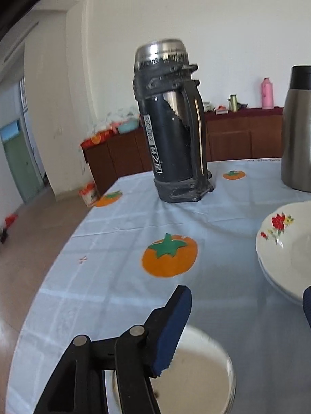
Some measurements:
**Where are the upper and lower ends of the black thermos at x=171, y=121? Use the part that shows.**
x=159, y=40 and x=190, y=203

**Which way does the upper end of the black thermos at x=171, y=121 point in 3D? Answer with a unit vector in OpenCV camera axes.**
[-0.32, -0.84, -0.43]

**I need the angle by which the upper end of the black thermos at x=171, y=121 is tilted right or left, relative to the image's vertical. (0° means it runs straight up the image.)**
11 degrees left

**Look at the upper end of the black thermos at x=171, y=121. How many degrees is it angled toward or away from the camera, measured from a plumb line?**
1 degree away

